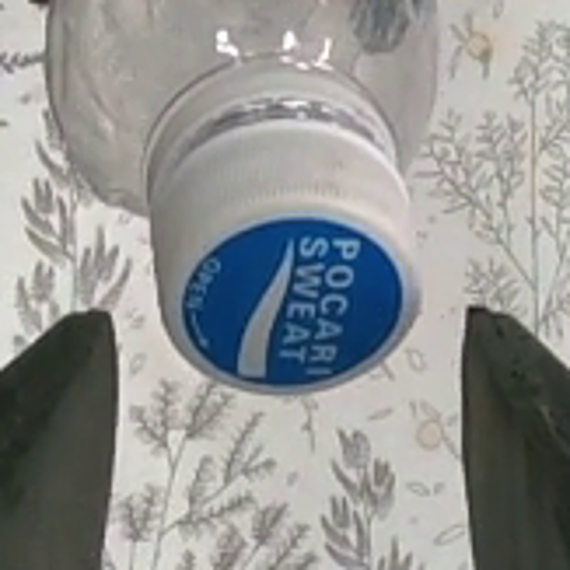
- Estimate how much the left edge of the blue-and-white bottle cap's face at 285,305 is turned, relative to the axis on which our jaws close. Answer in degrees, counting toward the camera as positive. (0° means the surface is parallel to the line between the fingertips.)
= 8
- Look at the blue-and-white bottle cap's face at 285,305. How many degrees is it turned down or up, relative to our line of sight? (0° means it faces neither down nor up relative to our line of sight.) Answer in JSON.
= {"direction": "down", "degrees": 38}
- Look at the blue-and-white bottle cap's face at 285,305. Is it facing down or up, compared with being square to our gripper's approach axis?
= up
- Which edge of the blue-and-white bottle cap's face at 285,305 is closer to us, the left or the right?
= left
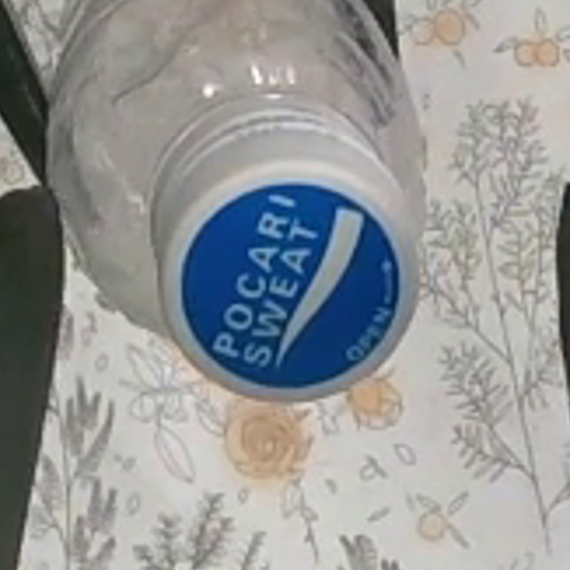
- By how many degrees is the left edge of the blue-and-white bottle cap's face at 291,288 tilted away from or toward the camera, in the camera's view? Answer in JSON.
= {"direction": "toward", "degrees": 8}
